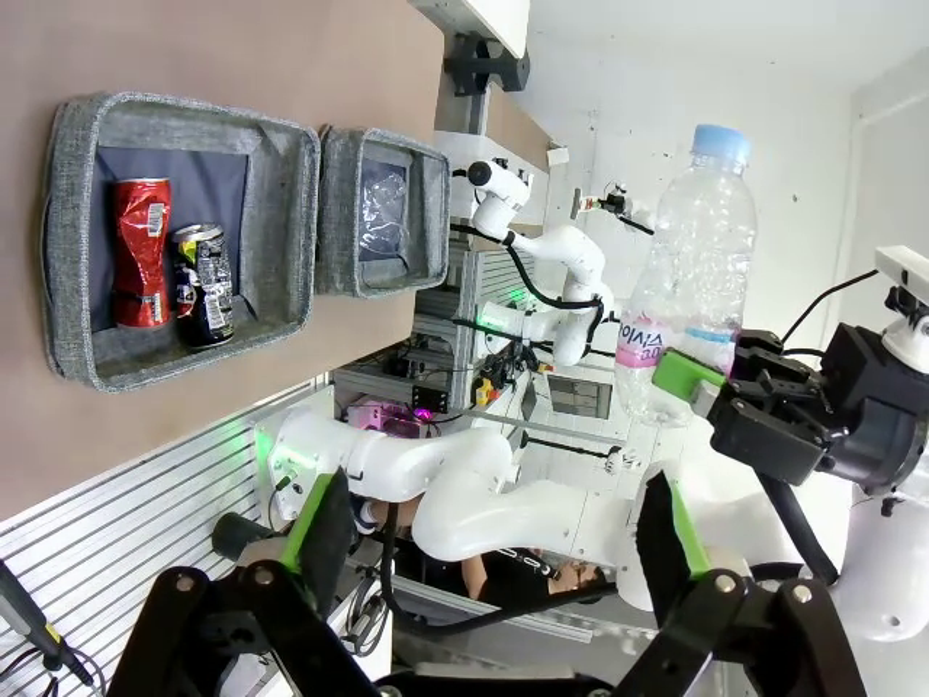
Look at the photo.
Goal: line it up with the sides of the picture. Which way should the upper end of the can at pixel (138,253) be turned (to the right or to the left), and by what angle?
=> turn it 1° to the left
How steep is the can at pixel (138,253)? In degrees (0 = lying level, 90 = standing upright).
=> 2°
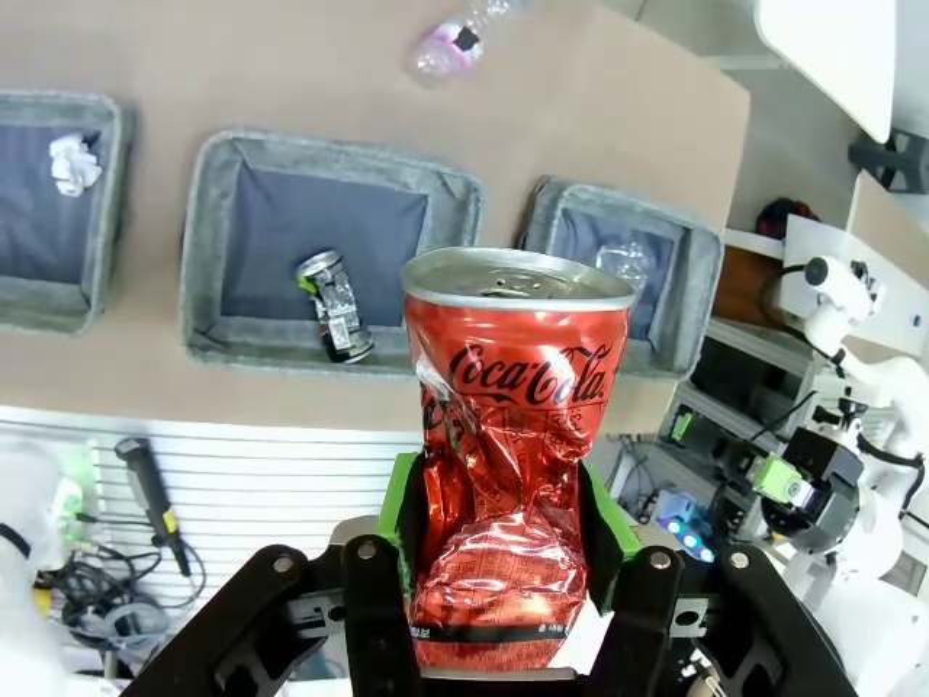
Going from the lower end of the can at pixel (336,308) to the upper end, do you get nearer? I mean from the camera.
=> yes
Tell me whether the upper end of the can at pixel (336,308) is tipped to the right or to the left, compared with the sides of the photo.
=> to the left
